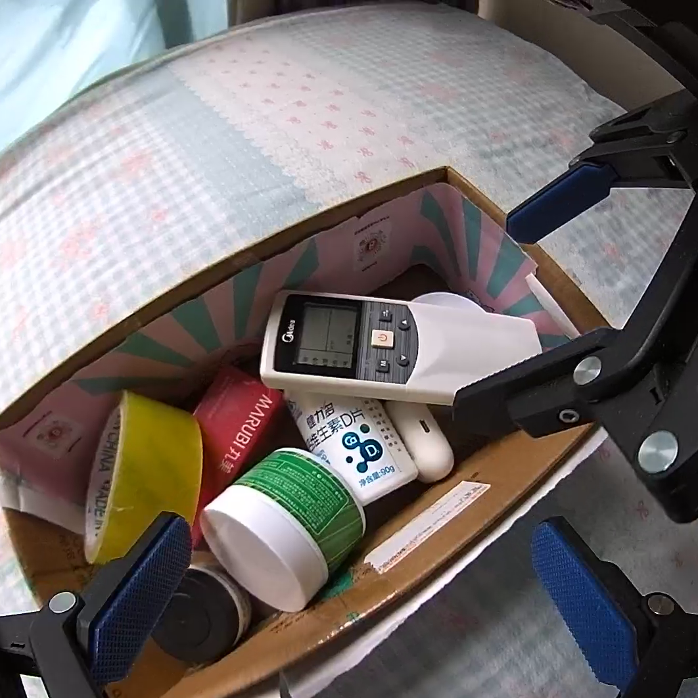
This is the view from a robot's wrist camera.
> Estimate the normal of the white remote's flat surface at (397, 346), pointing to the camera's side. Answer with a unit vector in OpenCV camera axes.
x=0.03, y=-0.39, z=-0.92
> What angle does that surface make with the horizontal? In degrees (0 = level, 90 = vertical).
3 deg
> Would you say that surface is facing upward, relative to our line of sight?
yes
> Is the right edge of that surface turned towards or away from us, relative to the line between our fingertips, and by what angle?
away from us by 3 deg
